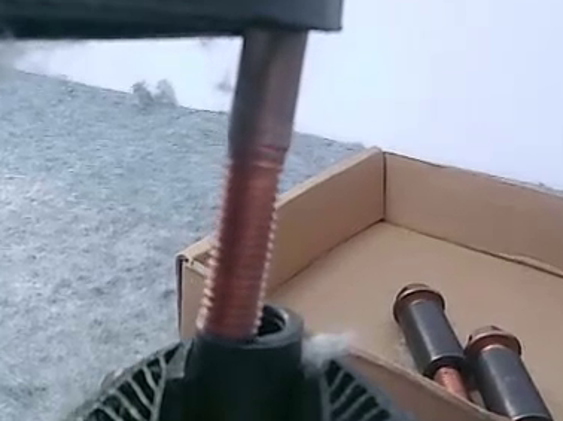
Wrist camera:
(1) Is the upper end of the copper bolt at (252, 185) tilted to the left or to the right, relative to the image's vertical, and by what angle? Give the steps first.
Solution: Ends: upper (280, 28); lower (225, 338)
Result: 10° right
